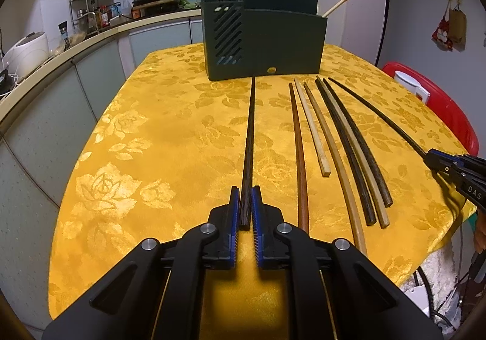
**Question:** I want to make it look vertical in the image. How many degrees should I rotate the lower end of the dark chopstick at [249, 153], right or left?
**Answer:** turn it right by 4 deg

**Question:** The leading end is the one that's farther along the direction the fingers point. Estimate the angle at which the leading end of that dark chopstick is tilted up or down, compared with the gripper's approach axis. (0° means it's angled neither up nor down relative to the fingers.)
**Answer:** up by 26 deg

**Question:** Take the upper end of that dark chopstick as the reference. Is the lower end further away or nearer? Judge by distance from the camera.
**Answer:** nearer

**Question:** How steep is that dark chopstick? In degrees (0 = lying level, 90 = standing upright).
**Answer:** 2 deg

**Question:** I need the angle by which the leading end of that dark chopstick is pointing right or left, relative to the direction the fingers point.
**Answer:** right by 5 deg

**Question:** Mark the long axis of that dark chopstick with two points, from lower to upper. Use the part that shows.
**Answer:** [243, 230] and [253, 77]

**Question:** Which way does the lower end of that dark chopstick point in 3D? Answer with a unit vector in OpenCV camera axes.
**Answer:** (-0.07, 0.75, -0.66)

